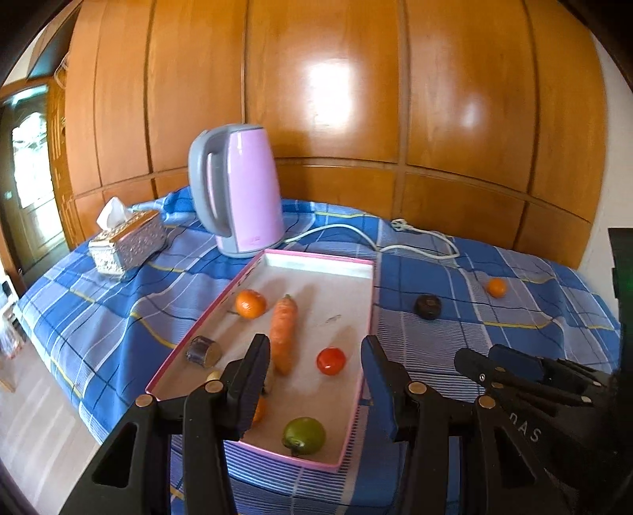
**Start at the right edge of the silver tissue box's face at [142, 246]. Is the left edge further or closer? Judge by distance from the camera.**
Closer

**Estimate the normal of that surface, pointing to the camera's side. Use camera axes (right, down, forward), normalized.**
x=0.99, y=0.04, z=-0.13

